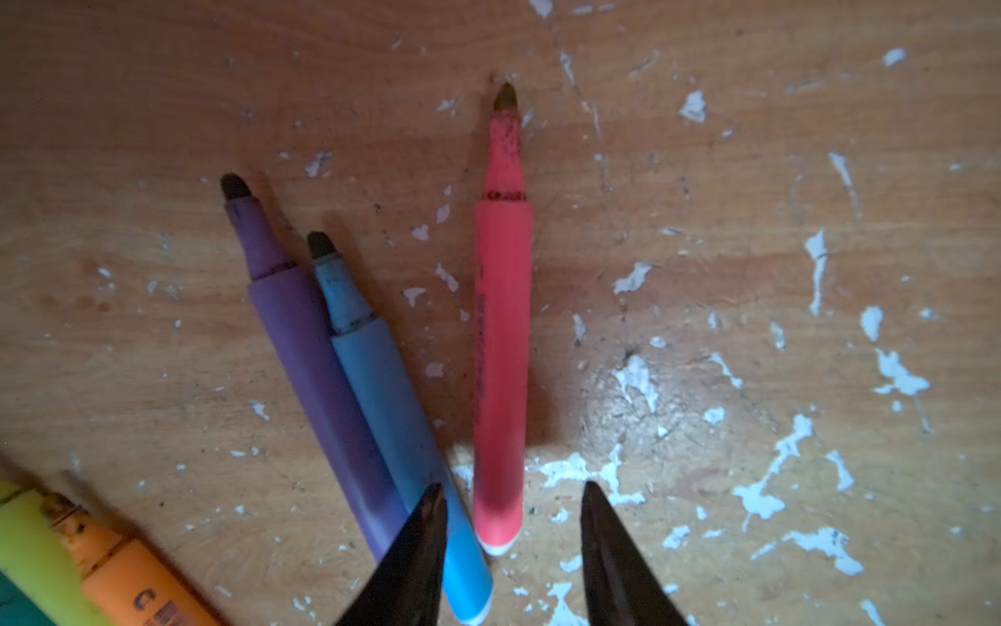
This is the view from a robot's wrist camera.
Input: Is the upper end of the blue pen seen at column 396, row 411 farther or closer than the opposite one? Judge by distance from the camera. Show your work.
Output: Ends: upper column 308, row 233; lower column 495, row 609
Axis, lower to upper (right, down, forward): (-0.37, -0.89, -0.25)
Result: closer
